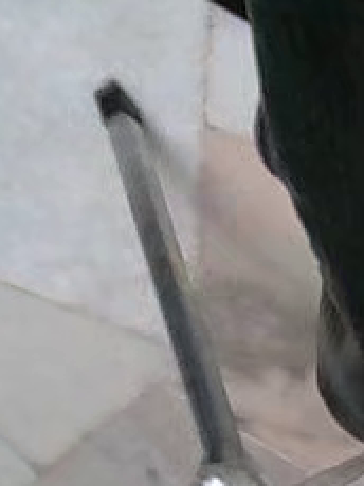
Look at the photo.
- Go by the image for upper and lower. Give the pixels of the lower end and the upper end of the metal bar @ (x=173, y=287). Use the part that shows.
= (x=230, y=470) and (x=110, y=83)
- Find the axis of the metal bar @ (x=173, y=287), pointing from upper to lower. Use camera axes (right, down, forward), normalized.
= [0.21, 0.73, -0.65]
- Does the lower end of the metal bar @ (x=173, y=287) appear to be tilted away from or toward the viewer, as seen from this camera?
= Toward the viewer
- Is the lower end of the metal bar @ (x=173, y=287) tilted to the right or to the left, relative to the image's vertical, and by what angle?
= 17° to the right
